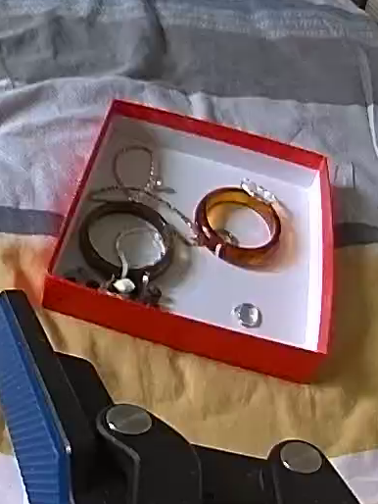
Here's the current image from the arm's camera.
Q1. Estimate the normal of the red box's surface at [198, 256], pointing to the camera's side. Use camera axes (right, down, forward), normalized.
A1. x=0.27, y=-0.63, z=-0.73

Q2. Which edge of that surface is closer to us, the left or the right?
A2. Left.

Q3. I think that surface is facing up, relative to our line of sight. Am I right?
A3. Yes.

